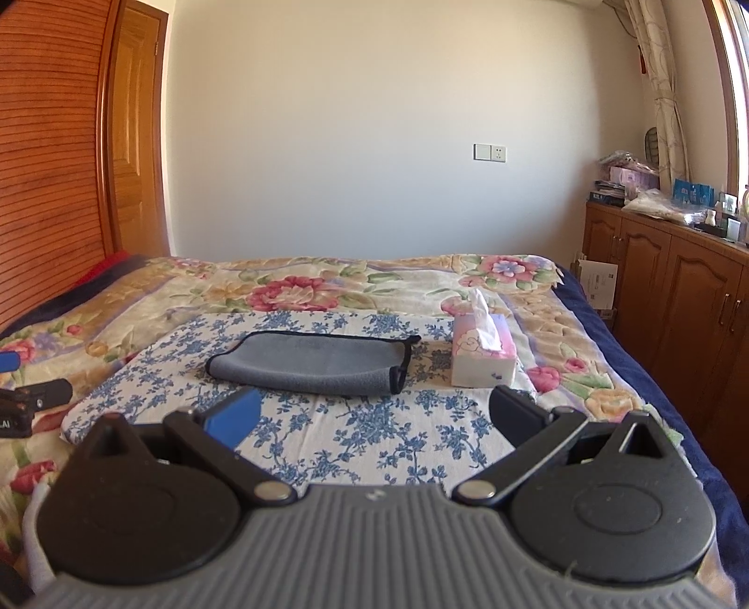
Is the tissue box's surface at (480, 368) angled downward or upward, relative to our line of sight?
Down
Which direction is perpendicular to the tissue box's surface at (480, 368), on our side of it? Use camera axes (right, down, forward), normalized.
[-0.22, 0.23, -0.95]
